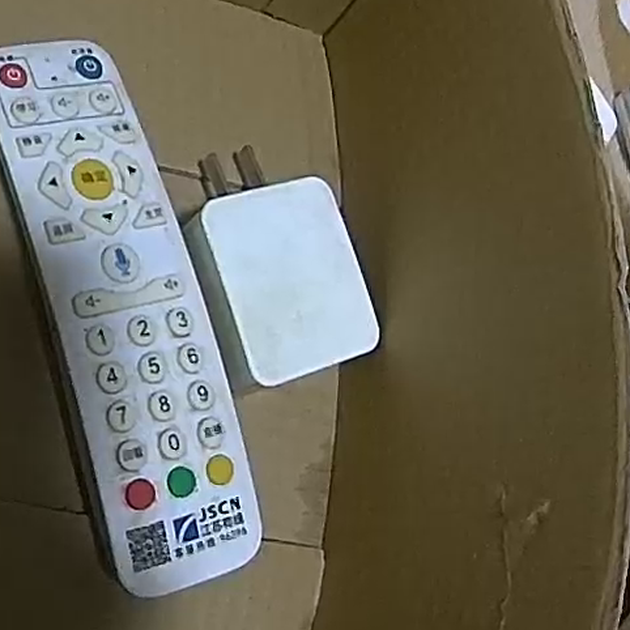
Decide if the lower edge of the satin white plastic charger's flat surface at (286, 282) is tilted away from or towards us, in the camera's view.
towards us
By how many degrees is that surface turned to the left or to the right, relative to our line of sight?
27 degrees to the right
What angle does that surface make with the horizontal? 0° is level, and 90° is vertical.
5 degrees
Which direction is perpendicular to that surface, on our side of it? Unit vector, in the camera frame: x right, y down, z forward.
(0.48, -0.22, -0.85)
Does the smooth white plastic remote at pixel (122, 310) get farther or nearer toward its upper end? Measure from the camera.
farther
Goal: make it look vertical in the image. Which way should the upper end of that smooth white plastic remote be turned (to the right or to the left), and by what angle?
turn it 17 degrees to the right
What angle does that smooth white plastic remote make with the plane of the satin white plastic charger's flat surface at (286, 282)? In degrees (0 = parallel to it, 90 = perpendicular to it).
3 degrees
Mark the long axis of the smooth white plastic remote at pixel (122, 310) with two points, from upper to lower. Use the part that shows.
(26, 35) and (191, 591)
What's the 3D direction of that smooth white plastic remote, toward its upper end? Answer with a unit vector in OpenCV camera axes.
(-0.32, -0.94, 0.12)
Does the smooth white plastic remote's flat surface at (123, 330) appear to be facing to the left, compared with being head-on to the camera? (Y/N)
N
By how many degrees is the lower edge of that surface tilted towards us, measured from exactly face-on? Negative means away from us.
16
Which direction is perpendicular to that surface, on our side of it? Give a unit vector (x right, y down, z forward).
(0.54, -0.28, -0.79)
